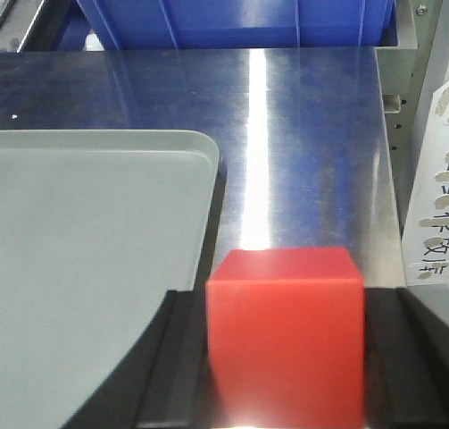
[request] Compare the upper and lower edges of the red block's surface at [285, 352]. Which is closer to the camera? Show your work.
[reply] Normal (right, down, forward): (-0.09, 0.11, -0.99)
Result: Upper.
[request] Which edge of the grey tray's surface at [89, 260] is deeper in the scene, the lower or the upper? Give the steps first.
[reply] Normal (right, down, forward): (-0.15, -0.58, -0.80)
Result: Upper.
